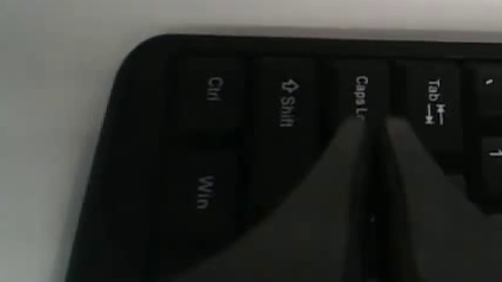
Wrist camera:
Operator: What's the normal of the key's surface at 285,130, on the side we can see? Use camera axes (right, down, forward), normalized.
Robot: x=-0.06, y=-0.17, z=-0.98
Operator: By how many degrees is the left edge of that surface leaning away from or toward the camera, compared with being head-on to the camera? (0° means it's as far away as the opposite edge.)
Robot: 1° away from the camera.
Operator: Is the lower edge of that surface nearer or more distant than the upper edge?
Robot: Nearer.
